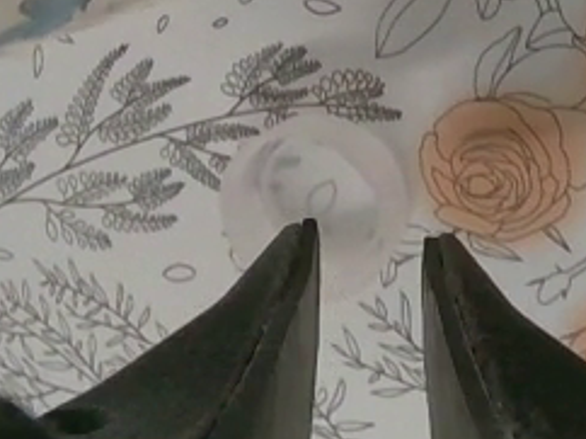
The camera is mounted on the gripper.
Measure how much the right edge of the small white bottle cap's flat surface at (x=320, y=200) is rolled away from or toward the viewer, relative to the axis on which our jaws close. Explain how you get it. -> Normal (right, down, forward): [-0.45, 0.38, -0.81]
Line between the fingertips: [1.00, 0.01, -0.09]
Result: 21 degrees toward
